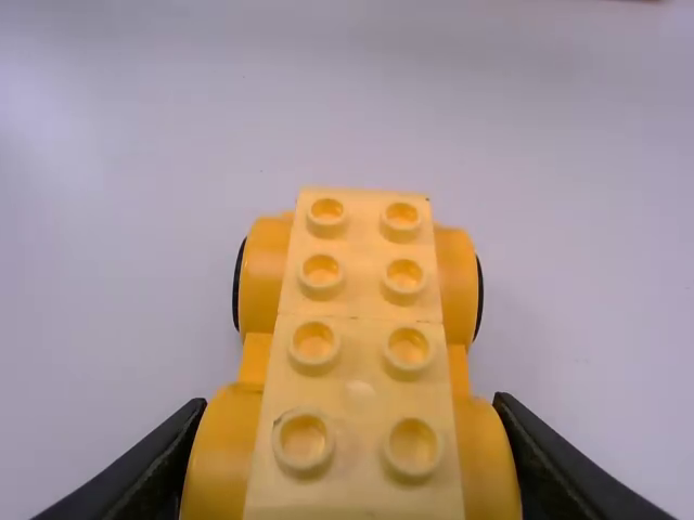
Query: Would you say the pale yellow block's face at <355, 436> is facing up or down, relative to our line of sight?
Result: up
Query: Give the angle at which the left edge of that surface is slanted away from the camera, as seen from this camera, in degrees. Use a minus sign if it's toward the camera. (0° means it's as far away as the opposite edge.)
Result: -4
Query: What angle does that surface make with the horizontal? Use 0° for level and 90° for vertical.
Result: 2°
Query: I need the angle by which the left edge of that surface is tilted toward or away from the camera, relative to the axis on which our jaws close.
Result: toward by 4°
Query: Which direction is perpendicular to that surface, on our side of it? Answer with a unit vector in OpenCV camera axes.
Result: [0.06, -0.64, -0.77]
